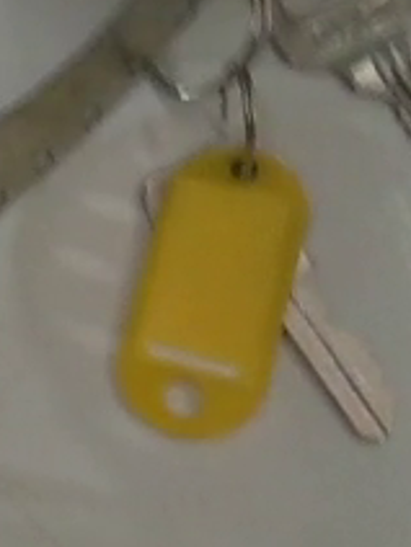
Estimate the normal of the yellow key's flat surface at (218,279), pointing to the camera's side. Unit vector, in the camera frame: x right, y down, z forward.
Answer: [0.18, -0.36, -0.91]
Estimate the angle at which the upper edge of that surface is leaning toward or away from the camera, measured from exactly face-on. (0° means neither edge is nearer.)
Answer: Away from the camera by 21°
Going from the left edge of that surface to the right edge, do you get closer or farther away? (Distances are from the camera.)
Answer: Farther away
